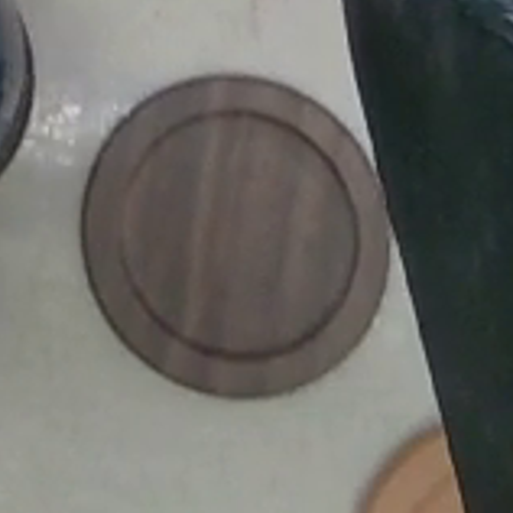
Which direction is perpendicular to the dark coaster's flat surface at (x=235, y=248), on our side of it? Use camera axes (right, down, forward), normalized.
x=0.10, y=0.05, z=-0.99
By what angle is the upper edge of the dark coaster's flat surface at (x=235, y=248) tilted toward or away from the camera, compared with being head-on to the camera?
Toward by 3°
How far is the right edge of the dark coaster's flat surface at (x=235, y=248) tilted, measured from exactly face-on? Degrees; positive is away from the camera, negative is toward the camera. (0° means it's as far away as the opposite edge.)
5
